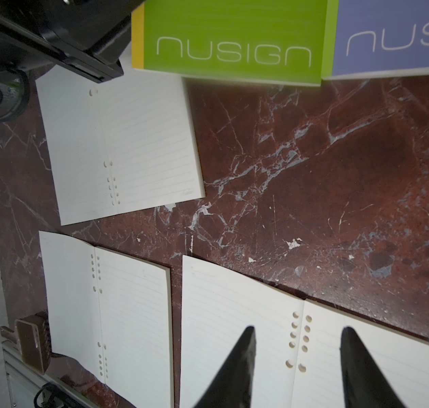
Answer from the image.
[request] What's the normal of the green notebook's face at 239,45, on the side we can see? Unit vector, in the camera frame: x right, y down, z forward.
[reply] x=-0.36, y=0.19, z=-0.91
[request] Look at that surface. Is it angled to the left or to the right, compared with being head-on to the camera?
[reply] To the left.
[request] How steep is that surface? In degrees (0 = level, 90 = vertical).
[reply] 22°.
